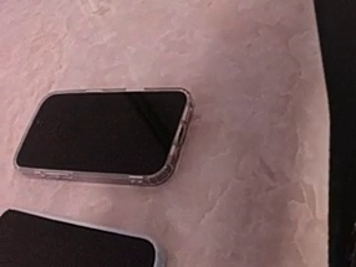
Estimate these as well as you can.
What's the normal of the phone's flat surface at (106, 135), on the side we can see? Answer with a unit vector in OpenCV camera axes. [-0.38, -0.57, -0.73]
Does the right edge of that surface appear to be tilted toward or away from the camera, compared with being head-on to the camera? toward
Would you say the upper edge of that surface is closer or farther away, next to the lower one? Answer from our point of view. farther away
